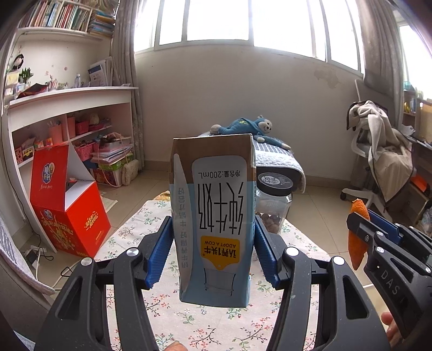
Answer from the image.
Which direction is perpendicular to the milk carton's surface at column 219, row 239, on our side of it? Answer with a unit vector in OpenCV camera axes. x=-0.18, y=-0.06, z=-0.98
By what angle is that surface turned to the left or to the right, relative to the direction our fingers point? 13 degrees to the left.
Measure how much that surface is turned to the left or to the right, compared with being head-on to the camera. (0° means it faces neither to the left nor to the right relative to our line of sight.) 10 degrees to the left.
